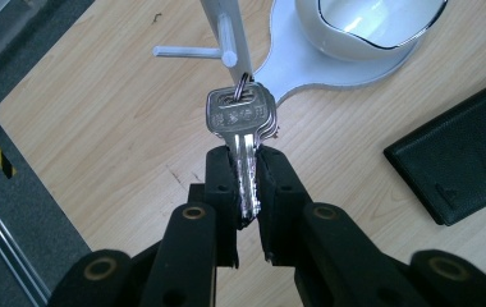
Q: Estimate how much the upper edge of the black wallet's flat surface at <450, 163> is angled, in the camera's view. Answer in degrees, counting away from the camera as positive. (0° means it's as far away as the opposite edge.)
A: 6
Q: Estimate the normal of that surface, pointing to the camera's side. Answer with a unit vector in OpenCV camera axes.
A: (-0.09, -0.12, -0.99)
